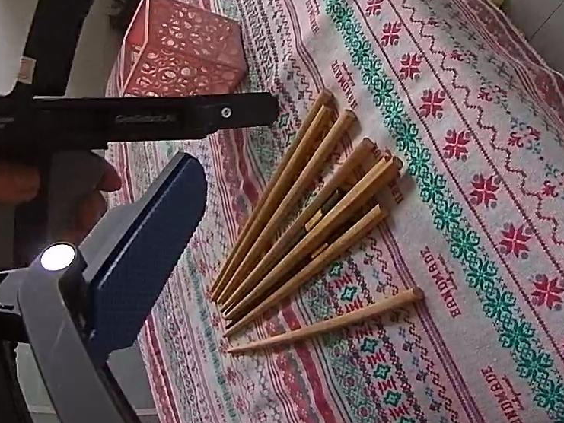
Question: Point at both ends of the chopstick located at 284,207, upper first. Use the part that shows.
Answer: 349,110 and 219,304

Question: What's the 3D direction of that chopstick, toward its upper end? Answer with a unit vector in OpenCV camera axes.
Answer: [0.42, -0.63, -0.65]

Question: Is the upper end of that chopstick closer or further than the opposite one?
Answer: closer

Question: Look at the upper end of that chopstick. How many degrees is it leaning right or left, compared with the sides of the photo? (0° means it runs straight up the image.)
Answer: right by 34 degrees

